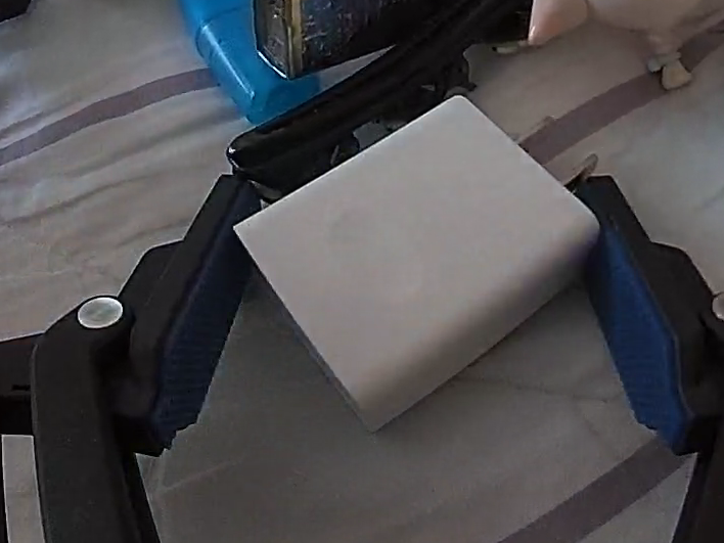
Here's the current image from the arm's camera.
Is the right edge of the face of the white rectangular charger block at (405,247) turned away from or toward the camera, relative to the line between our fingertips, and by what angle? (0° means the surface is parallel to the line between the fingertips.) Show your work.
Normal (right, down, forward): (-0.11, -0.40, -0.91)
Line between the fingertips: (1.00, 0.02, -0.07)
Result: 3 degrees toward
